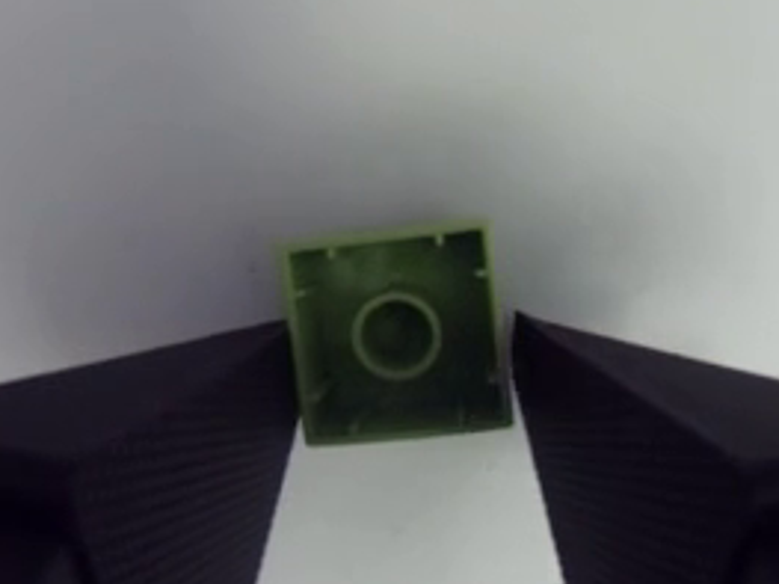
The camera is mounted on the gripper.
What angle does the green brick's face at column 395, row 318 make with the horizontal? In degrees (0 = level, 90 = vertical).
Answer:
3°
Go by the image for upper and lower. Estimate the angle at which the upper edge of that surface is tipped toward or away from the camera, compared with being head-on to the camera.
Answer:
8° toward
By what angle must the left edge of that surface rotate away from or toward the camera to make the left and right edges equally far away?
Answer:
turn it 2° toward the camera
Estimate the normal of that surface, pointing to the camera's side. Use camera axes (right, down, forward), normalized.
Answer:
[-0.04, 0.09, -0.99]
